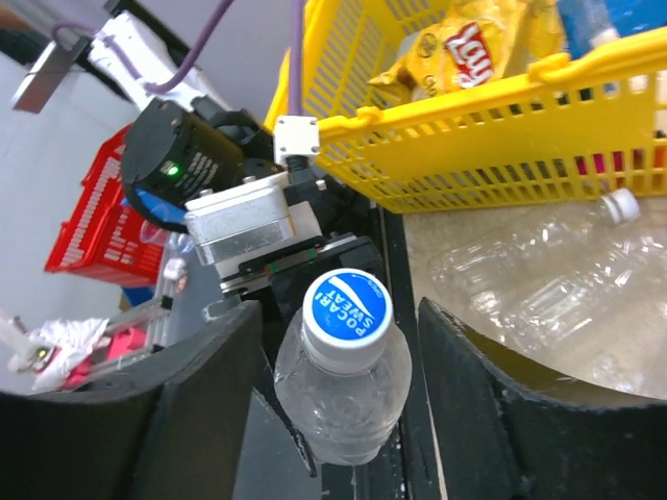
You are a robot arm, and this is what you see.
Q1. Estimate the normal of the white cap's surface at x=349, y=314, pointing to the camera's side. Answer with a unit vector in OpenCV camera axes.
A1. [0.02, -0.49, -0.87]

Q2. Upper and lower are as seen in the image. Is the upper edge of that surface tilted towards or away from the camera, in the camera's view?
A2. Away.

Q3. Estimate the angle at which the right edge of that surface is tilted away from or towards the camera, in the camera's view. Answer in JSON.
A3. {"direction": "away", "degrees": 3}

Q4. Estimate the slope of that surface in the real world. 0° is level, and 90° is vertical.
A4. 37 deg.

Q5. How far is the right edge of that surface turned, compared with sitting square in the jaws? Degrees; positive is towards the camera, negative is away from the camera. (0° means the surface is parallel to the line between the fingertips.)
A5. -2

